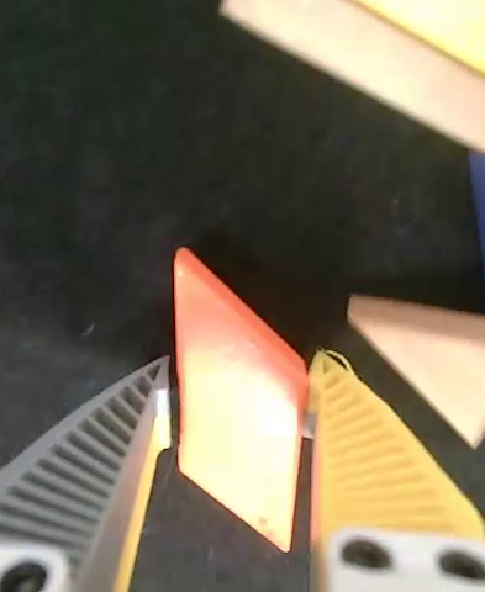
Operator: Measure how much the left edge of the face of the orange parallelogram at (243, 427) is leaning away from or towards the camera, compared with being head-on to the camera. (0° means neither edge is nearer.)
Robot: Away by 3°
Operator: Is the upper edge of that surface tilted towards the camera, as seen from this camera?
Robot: Yep
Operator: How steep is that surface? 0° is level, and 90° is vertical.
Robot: 8°
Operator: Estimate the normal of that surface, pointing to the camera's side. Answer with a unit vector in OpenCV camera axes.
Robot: x=-0.04, y=0.40, z=-0.91
